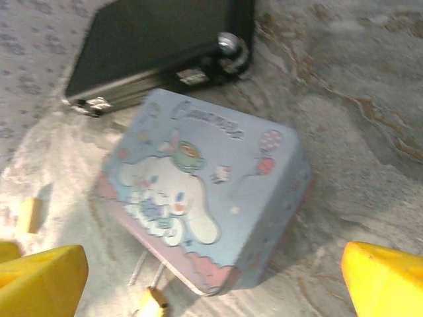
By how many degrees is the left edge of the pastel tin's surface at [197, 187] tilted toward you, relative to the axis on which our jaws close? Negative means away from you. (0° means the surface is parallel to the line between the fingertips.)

-28

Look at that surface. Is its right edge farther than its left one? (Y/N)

N

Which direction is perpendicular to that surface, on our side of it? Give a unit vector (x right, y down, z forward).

[-0.48, -0.37, -0.80]

